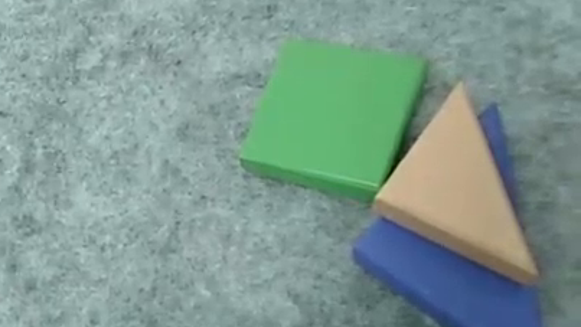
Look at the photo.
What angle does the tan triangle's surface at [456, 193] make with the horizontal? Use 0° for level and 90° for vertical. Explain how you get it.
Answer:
Normal (right, down, forward): (-0.06, -0.48, -0.88)
Up: (-0.06, -0.49, -0.87)
Result: 0°.
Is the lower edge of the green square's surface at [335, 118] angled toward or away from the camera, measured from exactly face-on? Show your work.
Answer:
Normal (right, down, forward): (-0.05, -0.45, -0.89)
Result: Toward.
